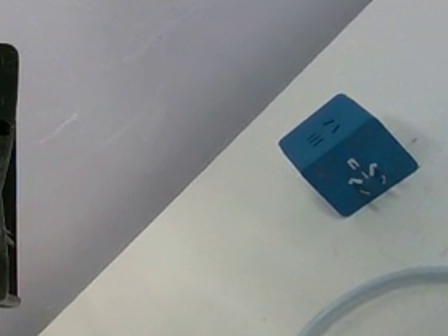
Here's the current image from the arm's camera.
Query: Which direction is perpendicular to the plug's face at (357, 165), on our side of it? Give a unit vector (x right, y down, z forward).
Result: x=0.23, y=0.43, z=-0.88
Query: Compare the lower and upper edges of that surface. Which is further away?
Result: lower
